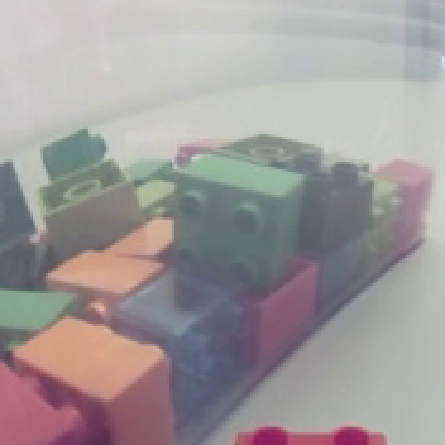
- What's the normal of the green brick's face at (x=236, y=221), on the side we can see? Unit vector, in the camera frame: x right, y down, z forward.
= [0.78, 0.23, -0.58]
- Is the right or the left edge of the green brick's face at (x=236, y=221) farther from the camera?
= The right edge.
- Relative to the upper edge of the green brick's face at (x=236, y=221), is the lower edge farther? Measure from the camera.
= Yes.
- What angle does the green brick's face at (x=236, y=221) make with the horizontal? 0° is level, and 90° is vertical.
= 85°.
